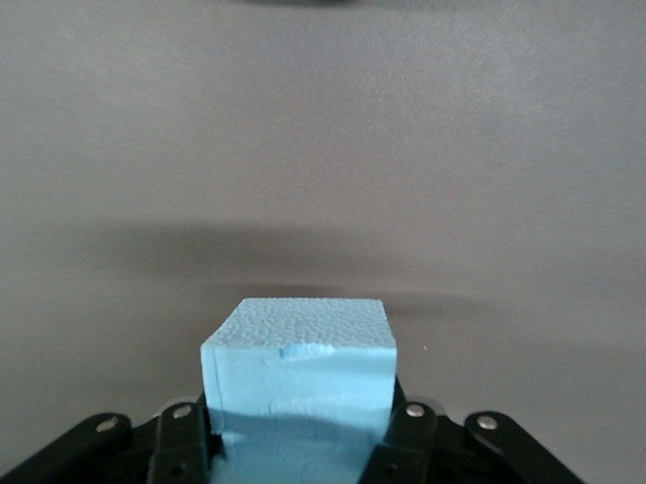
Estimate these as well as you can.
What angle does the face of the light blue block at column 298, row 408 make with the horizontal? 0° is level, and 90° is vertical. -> 6°.
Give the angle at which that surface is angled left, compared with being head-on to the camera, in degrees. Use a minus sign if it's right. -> 6
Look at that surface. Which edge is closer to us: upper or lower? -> Upper.
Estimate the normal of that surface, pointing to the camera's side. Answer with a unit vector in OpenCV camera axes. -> (-0.03, 0.12, -0.99)
